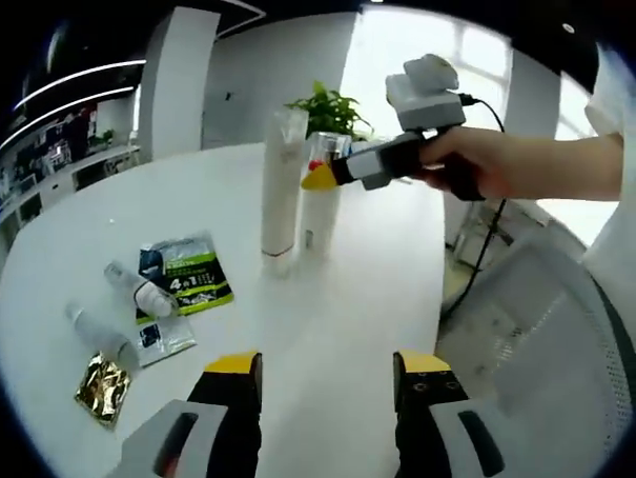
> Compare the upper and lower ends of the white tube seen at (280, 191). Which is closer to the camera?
The upper end
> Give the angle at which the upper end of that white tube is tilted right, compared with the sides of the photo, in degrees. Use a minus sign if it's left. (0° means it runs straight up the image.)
3
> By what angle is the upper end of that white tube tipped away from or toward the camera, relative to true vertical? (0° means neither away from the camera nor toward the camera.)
Away from the camera by 1 deg
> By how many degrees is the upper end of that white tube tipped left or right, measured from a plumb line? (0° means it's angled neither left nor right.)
Left by 2 deg
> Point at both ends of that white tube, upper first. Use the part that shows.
(287, 108) and (277, 275)
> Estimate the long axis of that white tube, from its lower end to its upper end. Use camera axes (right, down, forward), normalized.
x=0.12, y=-0.86, z=-0.49
